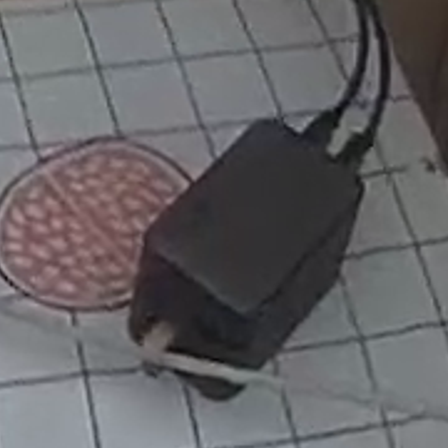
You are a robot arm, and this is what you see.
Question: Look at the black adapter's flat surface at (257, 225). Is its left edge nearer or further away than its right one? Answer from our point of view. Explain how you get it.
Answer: Normal (right, down, forward): [0.17, -0.64, -0.74]
Result: nearer

